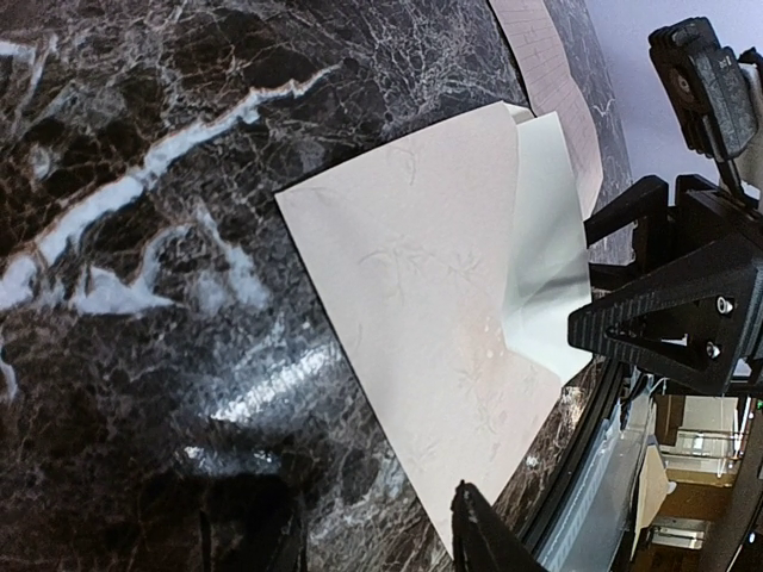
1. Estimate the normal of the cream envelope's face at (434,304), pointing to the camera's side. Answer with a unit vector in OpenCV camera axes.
x=0.71, y=-0.01, z=-0.70
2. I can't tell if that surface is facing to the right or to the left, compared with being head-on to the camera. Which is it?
Right.
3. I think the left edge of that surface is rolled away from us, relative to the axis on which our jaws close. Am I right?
Nope.
